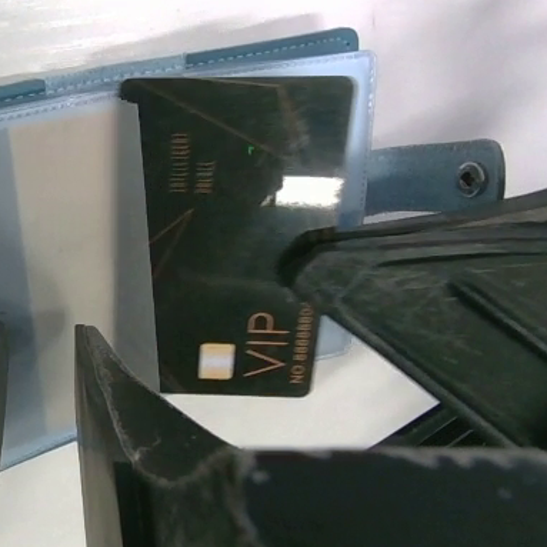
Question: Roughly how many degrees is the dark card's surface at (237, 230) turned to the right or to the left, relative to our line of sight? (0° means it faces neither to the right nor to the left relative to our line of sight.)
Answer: to the right by 6 degrees

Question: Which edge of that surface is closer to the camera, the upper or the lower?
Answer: the upper edge

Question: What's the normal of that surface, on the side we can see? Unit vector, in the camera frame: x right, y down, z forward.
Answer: x=0.15, y=0.32, z=-0.93

